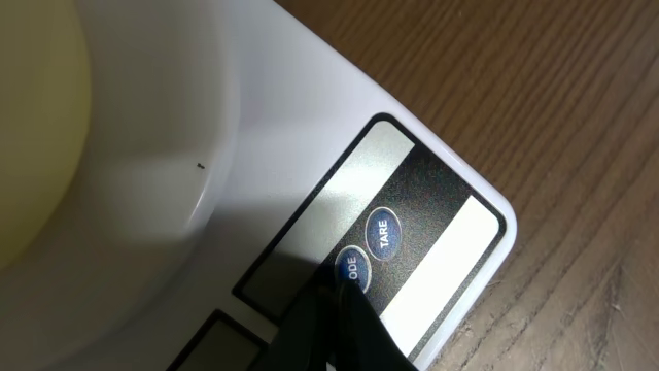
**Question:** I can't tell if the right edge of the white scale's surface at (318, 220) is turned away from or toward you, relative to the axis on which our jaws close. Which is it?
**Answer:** Away

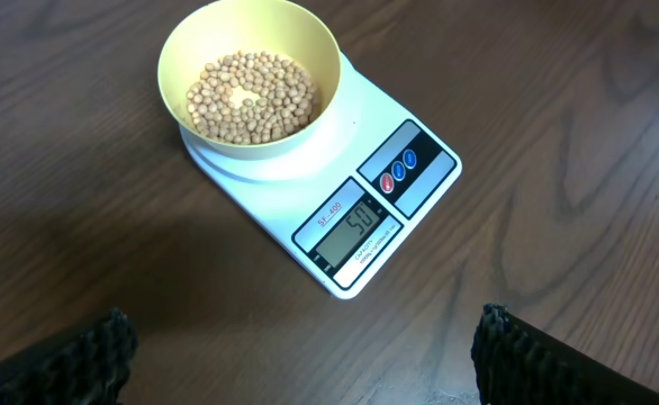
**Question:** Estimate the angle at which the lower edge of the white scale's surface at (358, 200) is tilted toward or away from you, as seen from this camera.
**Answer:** 18 deg toward

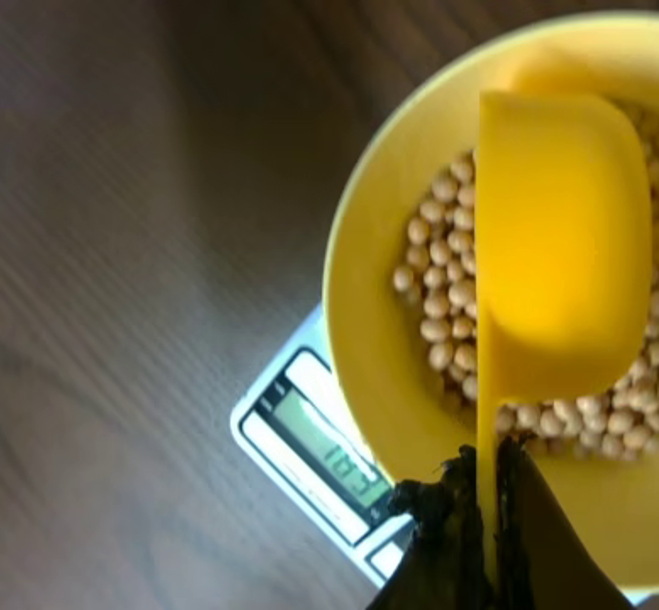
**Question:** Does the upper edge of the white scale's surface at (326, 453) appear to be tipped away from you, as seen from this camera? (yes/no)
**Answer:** No

